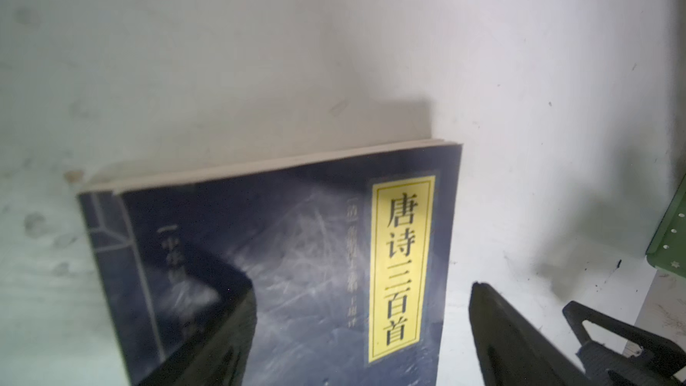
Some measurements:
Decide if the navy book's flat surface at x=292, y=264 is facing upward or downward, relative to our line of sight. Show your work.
Normal (right, down, forward): x=0.37, y=0.39, z=-0.84
Result: Down
